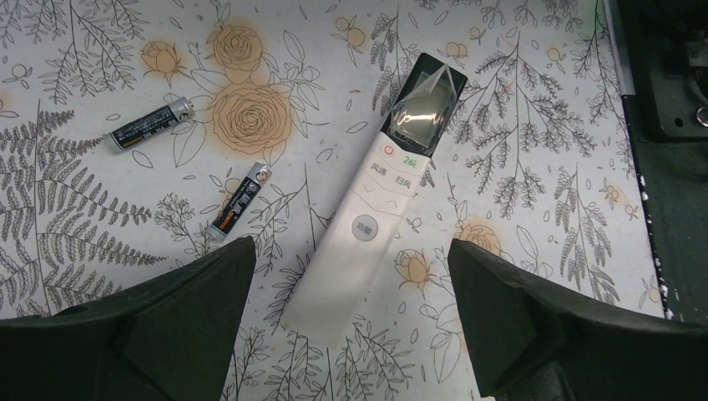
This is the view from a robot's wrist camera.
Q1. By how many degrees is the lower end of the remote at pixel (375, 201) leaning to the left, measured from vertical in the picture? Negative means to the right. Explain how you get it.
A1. Ends: lower (305, 336); upper (447, 63)
Result: 28

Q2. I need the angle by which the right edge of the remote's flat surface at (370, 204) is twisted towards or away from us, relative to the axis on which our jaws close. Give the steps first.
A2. Normal (right, down, forward): x=0.12, y=-0.17, z=-0.98
Line between the fingertips: x=1.00, y=0.00, z=0.00
Result: 7 degrees away

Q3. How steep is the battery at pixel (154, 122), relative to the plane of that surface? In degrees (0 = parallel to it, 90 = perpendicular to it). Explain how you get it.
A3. Ends: left (113, 143); right (192, 104)
Axis, right to left (right, down, forward): x=-0.83, y=0.51, z=-0.23
Other normal: x=0.12, y=-0.17, z=-0.98
Result: 3 degrees

